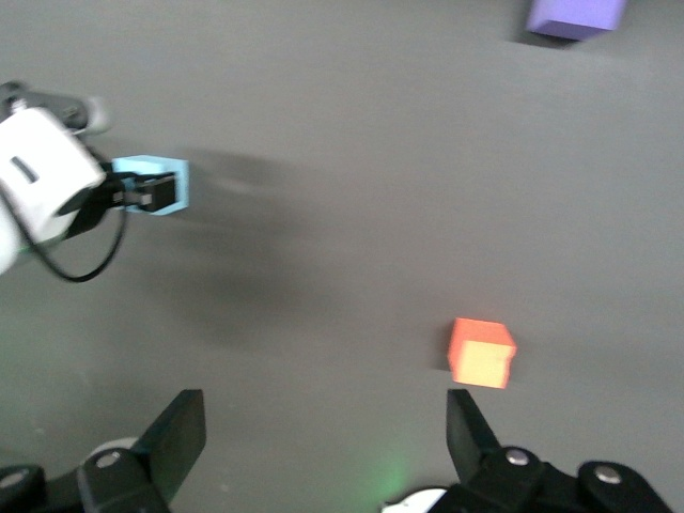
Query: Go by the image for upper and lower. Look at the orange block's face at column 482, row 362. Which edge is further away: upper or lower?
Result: Lower.
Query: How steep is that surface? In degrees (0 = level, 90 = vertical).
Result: 2 degrees.
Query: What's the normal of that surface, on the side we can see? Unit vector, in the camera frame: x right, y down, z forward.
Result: x=-0.05, y=0.30, z=-0.95
